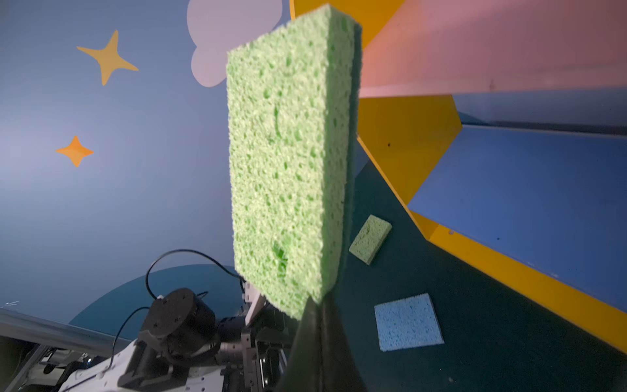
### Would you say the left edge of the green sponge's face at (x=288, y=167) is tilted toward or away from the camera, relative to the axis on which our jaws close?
Away

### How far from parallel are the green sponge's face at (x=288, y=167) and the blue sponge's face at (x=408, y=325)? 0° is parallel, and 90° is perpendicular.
44 degrees

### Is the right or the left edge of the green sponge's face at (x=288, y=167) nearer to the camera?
Right

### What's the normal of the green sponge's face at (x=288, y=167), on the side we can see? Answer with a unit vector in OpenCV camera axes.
(-0.66, 0.17, -0.73)

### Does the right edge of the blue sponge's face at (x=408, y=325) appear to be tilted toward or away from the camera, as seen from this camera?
Toward

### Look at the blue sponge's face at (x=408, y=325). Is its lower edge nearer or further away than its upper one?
Nearer

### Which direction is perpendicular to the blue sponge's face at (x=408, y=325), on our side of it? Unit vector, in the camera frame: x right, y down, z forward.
(-0.62, -0.56, -0.55)

